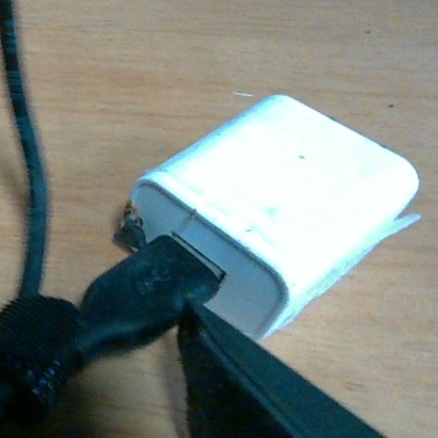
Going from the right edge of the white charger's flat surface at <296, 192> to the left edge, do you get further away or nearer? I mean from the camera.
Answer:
nearer
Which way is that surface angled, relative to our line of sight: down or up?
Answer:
up
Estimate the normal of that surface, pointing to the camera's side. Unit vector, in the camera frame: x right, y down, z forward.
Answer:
(0.34, -0.66, -0.67)
